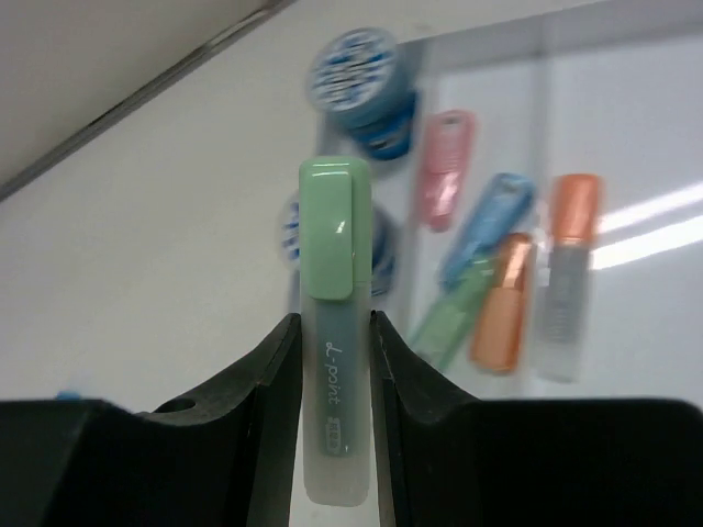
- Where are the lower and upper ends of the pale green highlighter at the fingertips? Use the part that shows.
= (337, 506) and (334, 156)
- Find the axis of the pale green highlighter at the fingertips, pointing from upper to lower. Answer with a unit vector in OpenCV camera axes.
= x=0.01, y=1.00, z=0.08
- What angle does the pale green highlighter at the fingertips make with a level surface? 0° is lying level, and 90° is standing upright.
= 18 deg
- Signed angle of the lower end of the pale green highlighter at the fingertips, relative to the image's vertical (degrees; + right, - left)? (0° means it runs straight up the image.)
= 1
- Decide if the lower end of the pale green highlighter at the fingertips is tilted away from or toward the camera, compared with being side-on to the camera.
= Away
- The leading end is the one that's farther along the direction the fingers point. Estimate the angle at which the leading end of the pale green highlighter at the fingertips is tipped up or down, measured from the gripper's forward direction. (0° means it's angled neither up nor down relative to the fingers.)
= 45 deg up
